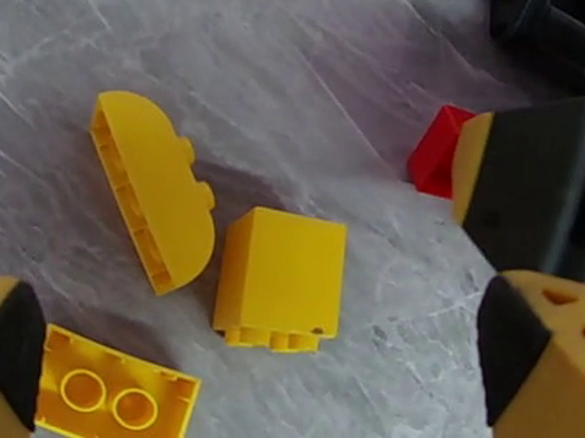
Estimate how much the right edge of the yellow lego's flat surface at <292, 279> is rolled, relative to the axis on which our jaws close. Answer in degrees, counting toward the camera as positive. -19
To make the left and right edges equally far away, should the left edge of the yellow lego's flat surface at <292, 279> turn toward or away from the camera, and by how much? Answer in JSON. {"turn": "away", "degrees": 22}
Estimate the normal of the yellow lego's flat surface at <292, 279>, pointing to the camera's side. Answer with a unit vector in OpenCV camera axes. (0.38, -0.21, -0.90)
